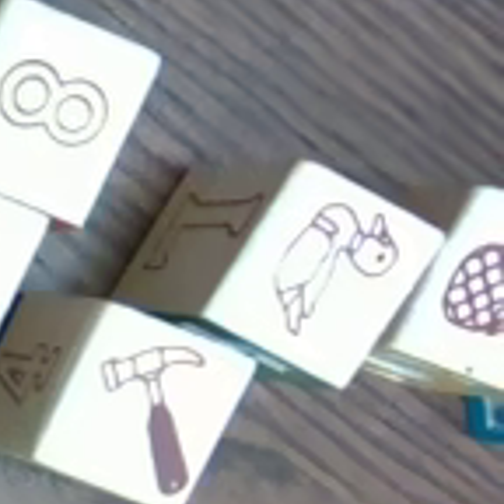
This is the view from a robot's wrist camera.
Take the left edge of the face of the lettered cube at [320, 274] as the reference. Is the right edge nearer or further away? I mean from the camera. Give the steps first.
Normal (right, down, forward): (0.59, 0.05, -0.81)
Result: Further away.
